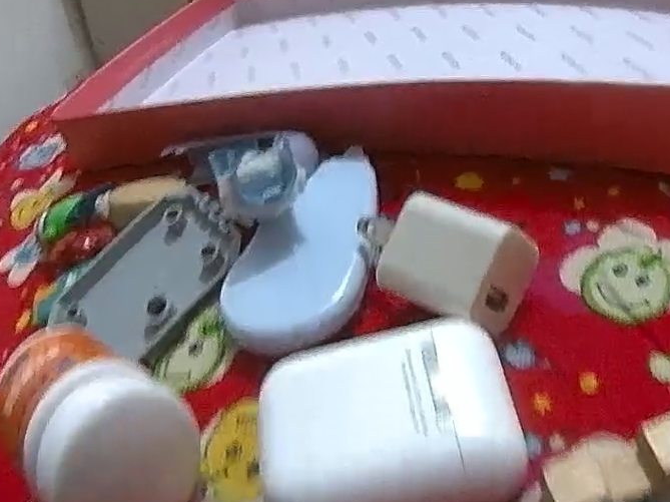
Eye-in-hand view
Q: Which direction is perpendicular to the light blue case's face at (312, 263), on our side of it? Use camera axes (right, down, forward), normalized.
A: (-0.25, -0.73, -0.63)
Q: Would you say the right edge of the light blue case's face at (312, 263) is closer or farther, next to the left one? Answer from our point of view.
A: closer
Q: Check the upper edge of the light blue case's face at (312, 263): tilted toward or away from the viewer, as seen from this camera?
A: away from the viewer
